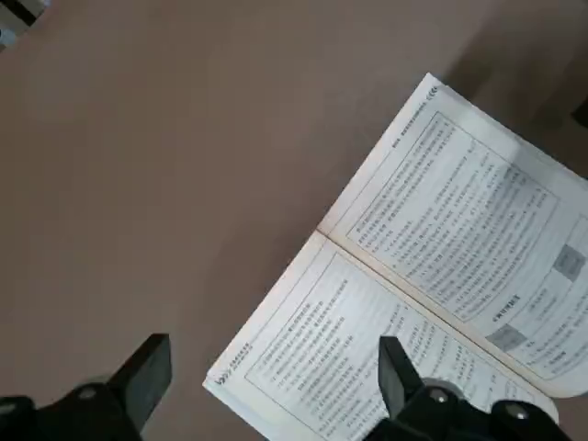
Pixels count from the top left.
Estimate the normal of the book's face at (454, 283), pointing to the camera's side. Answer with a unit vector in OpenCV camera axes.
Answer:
x=0.03, y=-0.16, z=-0.99
